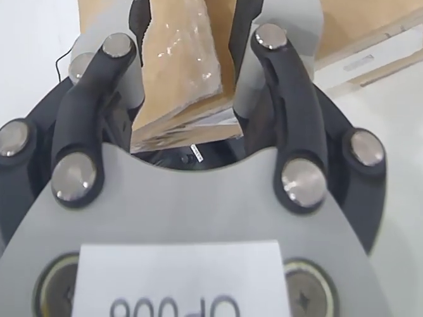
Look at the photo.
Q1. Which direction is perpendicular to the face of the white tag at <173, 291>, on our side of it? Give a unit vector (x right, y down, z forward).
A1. [0.05, -0.38, -0.92]

